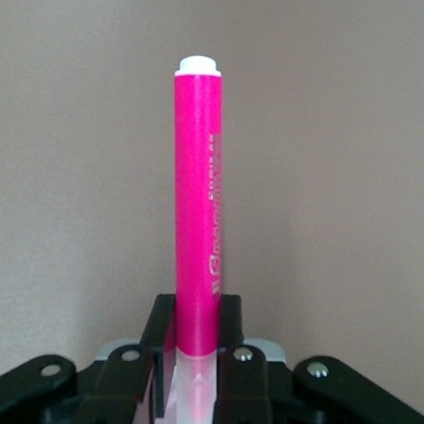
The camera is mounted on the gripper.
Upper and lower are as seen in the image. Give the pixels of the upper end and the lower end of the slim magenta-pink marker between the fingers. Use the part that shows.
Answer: column 196, row 56 and column 201, row 356
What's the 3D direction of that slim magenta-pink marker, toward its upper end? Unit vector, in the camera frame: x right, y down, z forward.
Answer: x=-0.01, y=-0.97, z=-0.23
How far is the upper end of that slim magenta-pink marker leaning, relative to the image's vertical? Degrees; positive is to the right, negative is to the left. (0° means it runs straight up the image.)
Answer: -1
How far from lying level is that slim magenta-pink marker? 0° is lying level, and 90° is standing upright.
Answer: 29°.
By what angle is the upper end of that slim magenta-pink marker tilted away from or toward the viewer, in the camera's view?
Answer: 13° toward the viewer.
